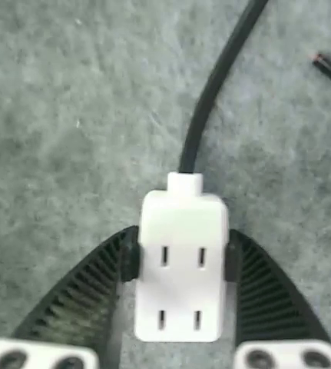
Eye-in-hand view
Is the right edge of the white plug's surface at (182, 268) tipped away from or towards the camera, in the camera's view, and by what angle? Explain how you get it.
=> Normal (right, down, forward): [-0.12, 0.12, -0.99]
Result: 4° towards the camera
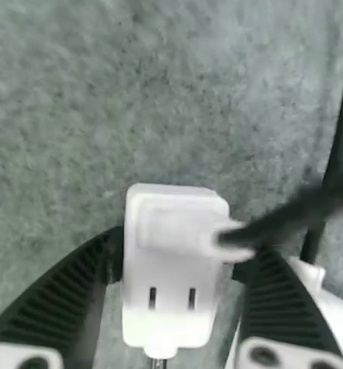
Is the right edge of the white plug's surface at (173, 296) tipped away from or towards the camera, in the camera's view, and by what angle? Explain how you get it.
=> Normal (right, down, forward): [0.04, 0.27, -0.96]
Result: 3° away from the camera
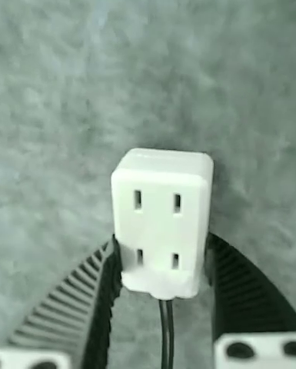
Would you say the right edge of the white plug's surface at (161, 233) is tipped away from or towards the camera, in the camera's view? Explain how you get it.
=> Normal (right, down, forward): [-0.22, 0.49, -0.84]
Result: towards the camera
